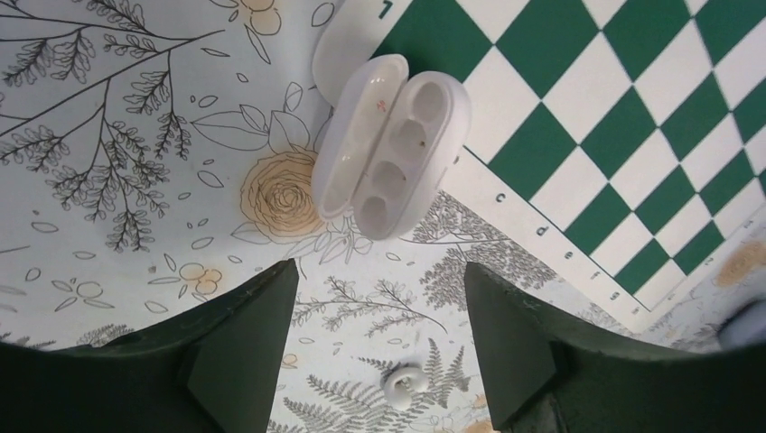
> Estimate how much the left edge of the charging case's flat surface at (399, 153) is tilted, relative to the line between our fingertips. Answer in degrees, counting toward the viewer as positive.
-35
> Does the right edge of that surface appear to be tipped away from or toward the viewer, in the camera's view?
toward
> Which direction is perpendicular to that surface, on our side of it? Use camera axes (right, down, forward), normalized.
[-0.57, 0.09, -0.82]
